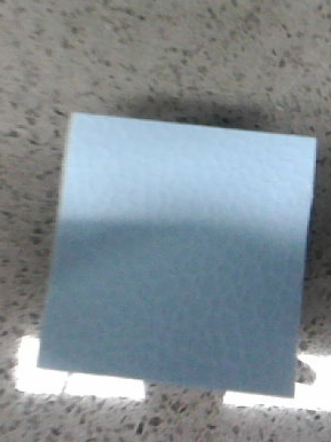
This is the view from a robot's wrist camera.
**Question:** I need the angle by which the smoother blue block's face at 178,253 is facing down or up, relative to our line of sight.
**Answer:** 3° down

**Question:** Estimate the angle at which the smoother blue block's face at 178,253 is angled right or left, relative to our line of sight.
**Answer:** 0°

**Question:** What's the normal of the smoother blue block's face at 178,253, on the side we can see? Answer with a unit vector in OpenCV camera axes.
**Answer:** (-0.03, 0.00, -1.00)

